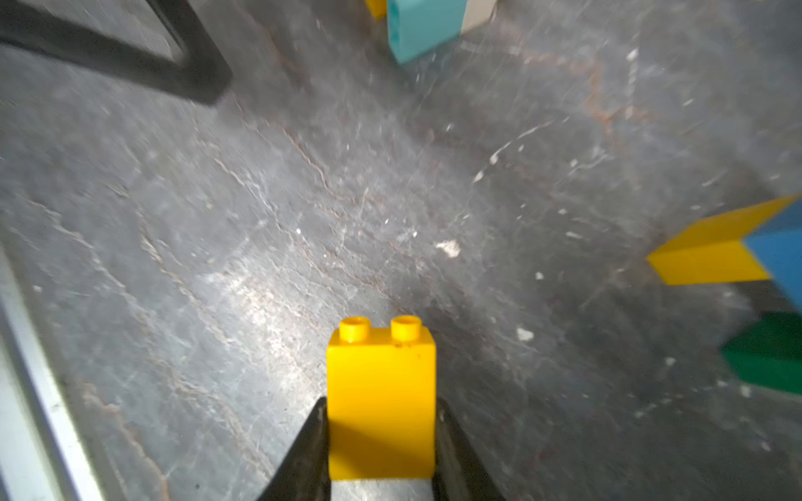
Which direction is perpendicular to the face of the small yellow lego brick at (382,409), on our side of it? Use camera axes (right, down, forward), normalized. (0.08, 0.01, -1.00)
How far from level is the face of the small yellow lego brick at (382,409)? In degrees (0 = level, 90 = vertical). 11°.
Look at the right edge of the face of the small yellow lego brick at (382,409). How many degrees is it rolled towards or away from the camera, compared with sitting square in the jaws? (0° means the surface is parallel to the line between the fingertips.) Away from the camera by 2°.
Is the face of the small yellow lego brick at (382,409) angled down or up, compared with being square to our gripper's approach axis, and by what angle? Up by 26°.
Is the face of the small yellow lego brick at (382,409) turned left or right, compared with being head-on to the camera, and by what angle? Right by 1°.
